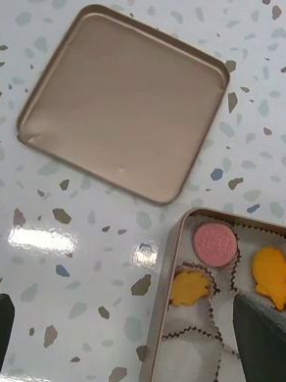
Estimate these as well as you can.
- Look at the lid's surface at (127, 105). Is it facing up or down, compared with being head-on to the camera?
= up
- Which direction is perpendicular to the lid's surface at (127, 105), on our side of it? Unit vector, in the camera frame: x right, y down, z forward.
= (0.12, -0.30, -0.95)
